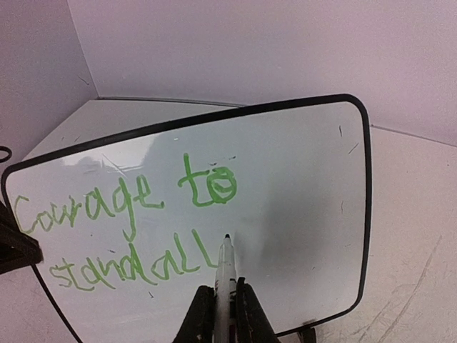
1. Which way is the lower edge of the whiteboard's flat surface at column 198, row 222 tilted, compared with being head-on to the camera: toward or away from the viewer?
away from the viewer
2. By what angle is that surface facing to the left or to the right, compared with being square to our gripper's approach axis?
4 deg to the right
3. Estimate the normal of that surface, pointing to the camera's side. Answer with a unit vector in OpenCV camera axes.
[0.08, 0.19, -0.98]
